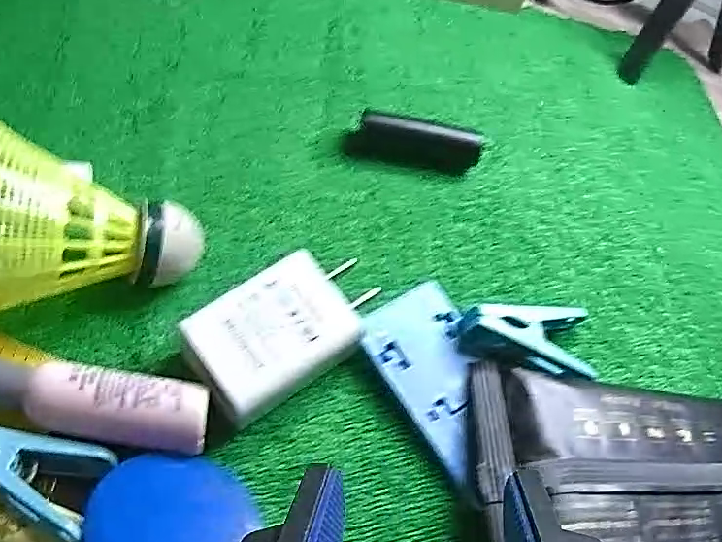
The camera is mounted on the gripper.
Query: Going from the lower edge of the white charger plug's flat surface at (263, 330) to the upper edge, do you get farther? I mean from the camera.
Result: yes
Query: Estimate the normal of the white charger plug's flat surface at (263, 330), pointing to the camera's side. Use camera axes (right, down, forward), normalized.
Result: (0.24, -0.47, -0.85)
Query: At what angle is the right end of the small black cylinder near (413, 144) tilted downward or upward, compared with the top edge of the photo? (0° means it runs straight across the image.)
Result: downward by 10°
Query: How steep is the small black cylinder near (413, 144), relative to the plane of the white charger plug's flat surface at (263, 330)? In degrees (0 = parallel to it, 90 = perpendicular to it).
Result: 3°
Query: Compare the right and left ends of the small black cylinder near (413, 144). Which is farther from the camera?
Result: the right end
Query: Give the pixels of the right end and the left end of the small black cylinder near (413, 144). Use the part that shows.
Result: (484, 157) and (343, 132)
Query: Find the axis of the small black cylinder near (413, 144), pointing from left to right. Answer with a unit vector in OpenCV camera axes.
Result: (0.98, 0.13, 0.15)
